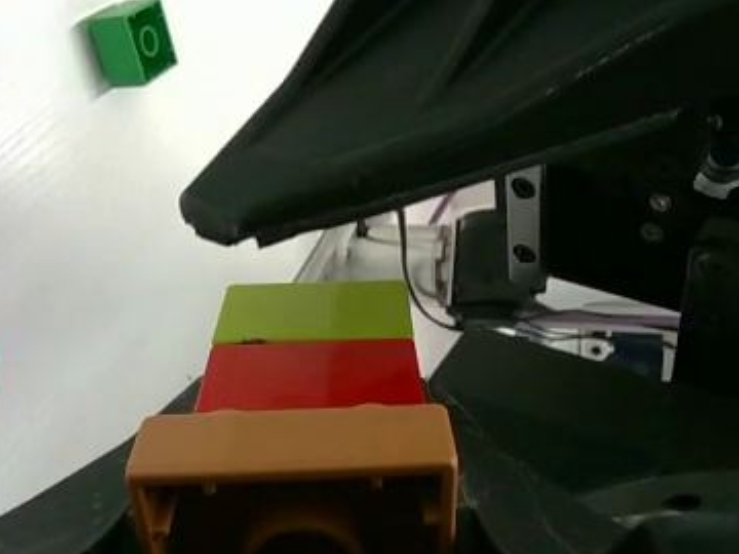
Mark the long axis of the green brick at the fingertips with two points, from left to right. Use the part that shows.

[213, 314] and [410, 310]

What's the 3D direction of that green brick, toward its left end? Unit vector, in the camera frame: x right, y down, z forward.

x=-1.00, y=0.02, z=0.03

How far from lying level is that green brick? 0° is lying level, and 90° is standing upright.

72 deg

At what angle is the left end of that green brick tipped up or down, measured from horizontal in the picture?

Down by 1 deg

